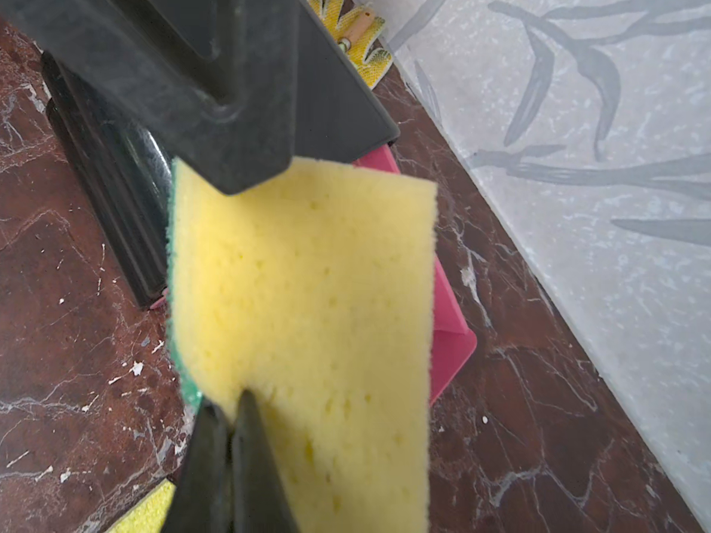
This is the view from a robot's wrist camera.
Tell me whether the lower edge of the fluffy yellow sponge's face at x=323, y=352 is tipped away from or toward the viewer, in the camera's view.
away
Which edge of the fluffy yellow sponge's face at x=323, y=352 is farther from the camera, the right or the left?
right
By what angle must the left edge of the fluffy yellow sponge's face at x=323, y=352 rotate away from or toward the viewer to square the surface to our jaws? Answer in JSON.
{"turn": "away", "degrees": 18}
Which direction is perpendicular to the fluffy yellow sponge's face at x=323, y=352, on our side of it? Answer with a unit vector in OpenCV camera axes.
[0.58, 0.11, -0.80]
